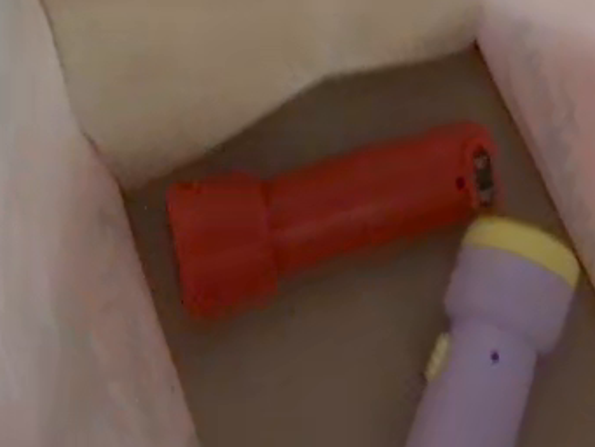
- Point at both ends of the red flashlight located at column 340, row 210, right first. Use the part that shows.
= column 494, row 156 and column 174, row 268
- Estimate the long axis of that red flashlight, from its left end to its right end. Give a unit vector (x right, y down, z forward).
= x=0.94, y=-0.28, z=0.19
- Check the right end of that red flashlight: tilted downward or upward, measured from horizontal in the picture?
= up
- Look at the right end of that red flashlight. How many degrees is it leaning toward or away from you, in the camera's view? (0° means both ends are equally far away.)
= away by 13°
